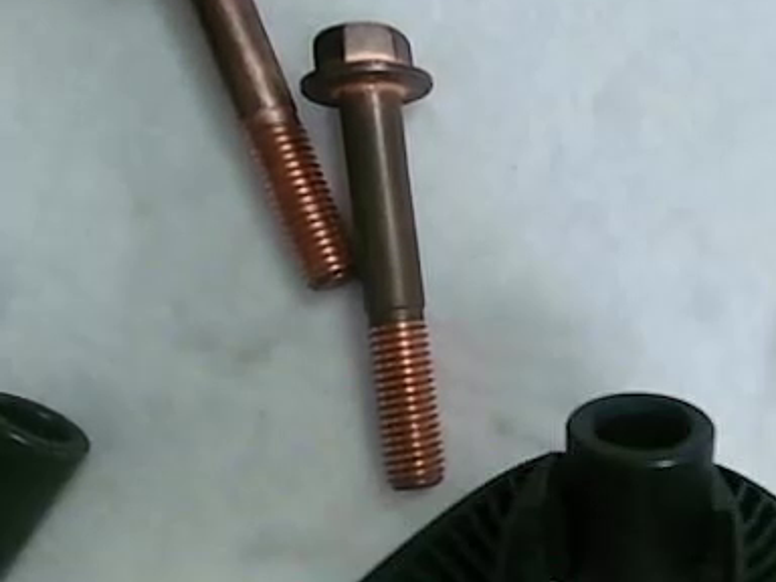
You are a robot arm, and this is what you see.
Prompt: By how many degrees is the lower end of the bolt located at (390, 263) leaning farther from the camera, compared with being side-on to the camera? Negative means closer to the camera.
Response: -5

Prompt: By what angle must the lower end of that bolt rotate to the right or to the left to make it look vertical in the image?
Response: Turn it left by 7°

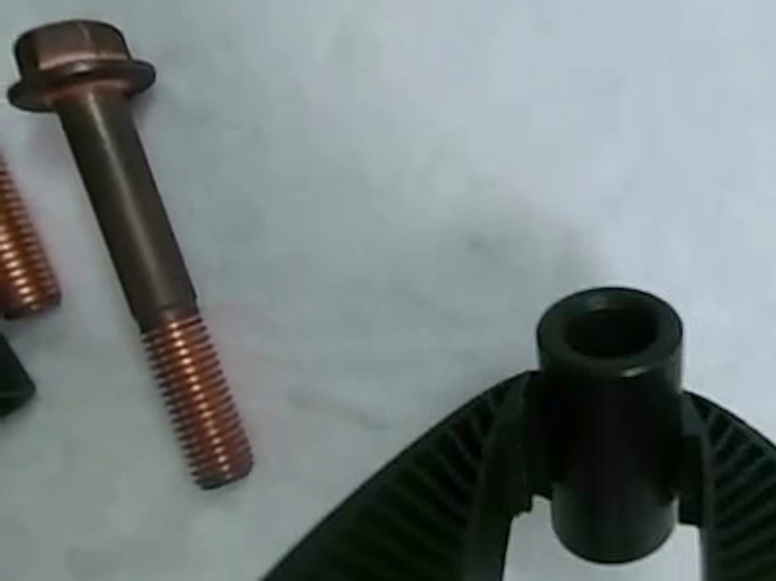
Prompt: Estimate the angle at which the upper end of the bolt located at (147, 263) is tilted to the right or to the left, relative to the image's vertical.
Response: Left by 20°

